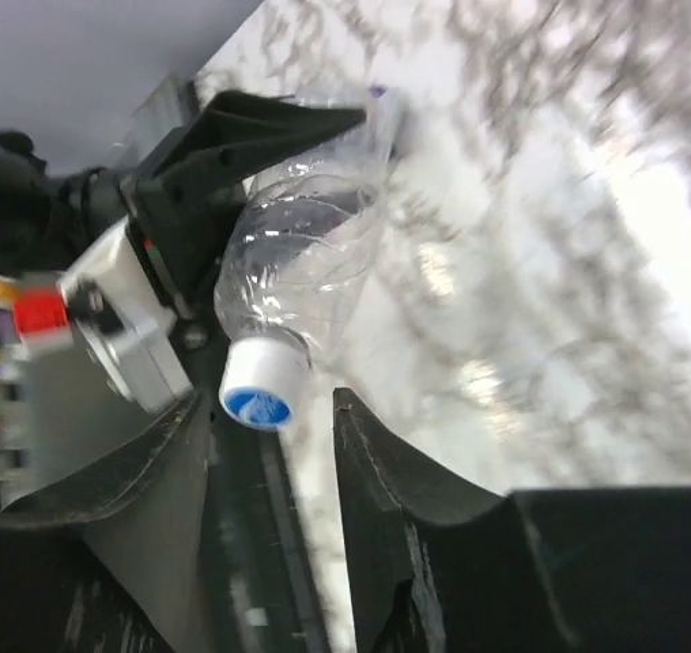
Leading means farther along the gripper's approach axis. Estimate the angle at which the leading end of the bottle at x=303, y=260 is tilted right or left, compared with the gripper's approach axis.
18° right
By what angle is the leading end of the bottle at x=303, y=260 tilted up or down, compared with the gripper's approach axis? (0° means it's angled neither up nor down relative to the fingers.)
3° up
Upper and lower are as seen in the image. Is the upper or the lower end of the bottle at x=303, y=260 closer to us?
Lower
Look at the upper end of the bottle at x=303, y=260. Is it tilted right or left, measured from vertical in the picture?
Right
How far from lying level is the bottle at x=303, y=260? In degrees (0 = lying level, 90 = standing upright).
32°
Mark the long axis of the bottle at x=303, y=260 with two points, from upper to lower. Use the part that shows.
x=376, y=87 and x=236, y=421
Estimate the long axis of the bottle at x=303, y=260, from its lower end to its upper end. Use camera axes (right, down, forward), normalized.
(0.24, -0.76, 0.61)
